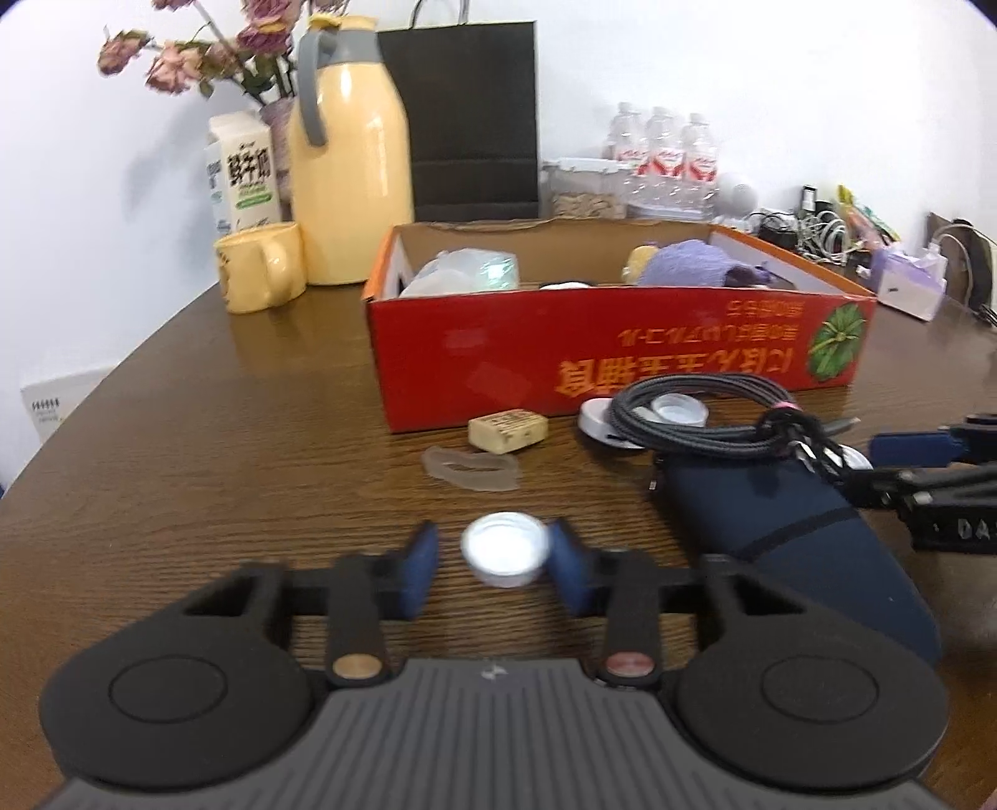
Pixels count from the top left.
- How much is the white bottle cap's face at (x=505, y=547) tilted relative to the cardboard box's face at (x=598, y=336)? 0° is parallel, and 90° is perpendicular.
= 87°
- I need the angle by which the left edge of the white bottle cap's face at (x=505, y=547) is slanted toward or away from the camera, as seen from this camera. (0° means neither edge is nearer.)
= Away from the camera by 1°
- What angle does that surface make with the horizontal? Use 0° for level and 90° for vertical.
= 0°
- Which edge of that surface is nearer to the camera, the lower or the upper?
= The lower edge
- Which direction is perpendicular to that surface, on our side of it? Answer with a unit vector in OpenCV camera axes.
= (-0.03, -0.85, -0.53)
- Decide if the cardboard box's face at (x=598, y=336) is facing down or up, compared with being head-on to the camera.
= Down
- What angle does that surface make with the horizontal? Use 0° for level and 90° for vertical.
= 87°
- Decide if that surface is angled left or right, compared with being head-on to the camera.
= Right
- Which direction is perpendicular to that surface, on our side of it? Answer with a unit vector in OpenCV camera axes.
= (0.16, 0.56, -0.81)
